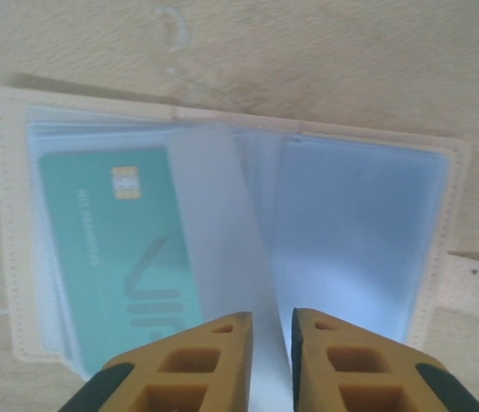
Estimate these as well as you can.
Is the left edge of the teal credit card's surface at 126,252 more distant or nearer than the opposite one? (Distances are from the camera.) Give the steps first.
Normal (right, down, forward): (-0.11, 0.25, -0.96)
Result: More distant
